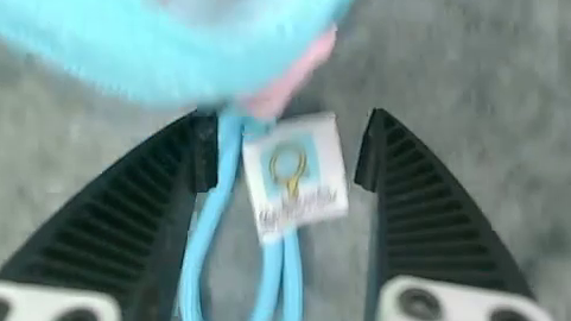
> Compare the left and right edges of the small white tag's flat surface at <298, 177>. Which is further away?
Right.
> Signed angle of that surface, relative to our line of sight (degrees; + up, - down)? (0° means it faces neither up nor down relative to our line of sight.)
-23
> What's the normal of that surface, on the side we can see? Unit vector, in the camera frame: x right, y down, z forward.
(0.14, 0.36, -0.92)
